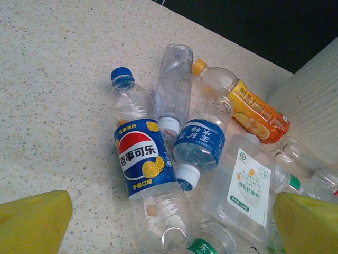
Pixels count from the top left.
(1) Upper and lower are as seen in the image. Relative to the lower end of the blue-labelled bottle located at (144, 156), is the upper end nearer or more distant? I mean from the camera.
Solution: more distant
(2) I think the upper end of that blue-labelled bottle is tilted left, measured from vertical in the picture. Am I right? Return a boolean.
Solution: true
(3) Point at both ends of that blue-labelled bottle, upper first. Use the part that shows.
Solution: (120, 67) and (170, 253)
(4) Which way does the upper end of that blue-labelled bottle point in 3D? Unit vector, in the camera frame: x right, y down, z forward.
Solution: (-0.30, -0.87, 0.39)
